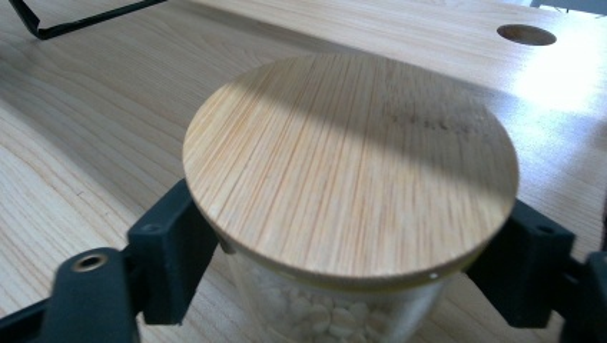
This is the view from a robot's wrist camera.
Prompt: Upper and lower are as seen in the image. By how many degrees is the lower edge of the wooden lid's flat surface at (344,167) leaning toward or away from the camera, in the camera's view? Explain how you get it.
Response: Normal (right, down, forward): x=-0.02, y=-0.66, z=-0.75
Result: 42° toward the camera

